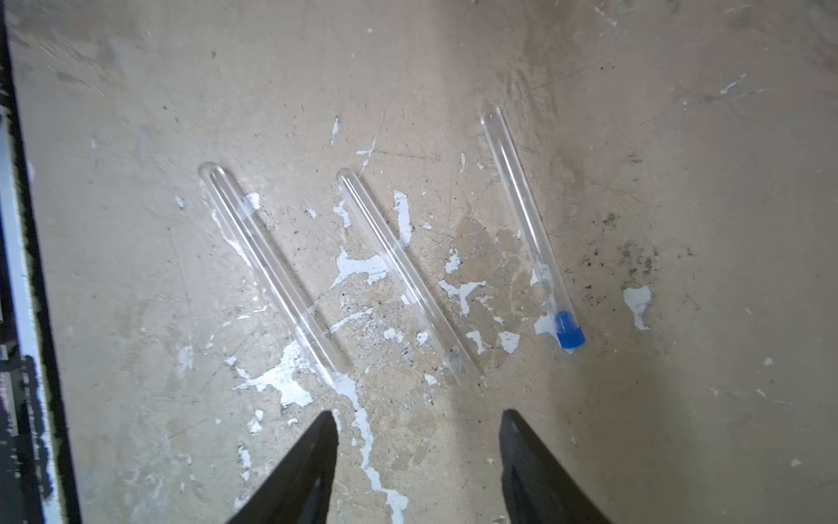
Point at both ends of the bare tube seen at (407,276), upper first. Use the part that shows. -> (340,169) and (476,384)
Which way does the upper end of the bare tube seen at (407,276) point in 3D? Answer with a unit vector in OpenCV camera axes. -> (-0.56, -0.83, -0.02)
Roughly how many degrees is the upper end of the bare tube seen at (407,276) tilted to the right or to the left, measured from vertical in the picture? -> left by 32 deg
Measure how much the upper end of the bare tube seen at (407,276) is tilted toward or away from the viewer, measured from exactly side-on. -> toward by 2 deg
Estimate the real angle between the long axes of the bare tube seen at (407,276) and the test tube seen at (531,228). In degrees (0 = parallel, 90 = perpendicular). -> 13 deg
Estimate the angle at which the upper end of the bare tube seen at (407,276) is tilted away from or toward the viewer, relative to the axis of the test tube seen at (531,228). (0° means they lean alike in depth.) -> toward by 2 deg
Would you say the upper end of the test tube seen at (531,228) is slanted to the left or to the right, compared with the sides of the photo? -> left
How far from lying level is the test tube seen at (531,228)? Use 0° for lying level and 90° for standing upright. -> 1 deg
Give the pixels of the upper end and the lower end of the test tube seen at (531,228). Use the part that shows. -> (487,110) and (576,351)
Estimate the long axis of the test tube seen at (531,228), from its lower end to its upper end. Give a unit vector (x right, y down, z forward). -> (-0.36, -0.93, 0.02)
